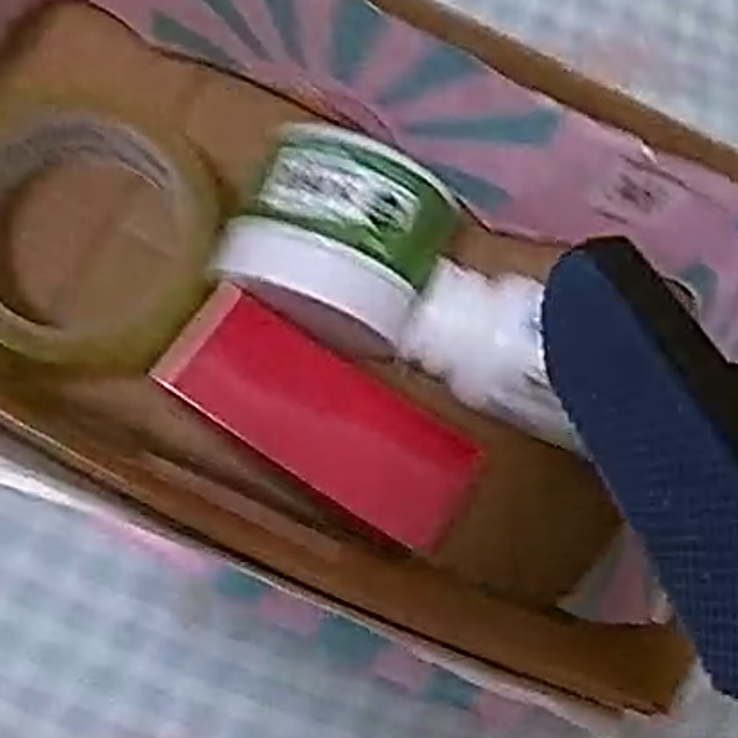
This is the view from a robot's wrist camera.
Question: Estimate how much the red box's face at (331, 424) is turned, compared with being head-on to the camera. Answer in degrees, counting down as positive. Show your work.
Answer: Normal (right, down, forward): x=0.13, y=-0.14, z=-0.98
Result: -5

